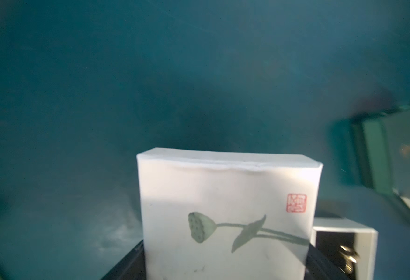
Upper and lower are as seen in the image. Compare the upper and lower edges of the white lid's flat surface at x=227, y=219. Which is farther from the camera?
Lower
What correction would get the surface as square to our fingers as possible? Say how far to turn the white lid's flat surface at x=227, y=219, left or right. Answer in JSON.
{"turn": "right", "degrees": 1}
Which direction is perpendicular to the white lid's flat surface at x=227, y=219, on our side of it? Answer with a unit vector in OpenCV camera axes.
[-0.12, 0.11, -0.99]
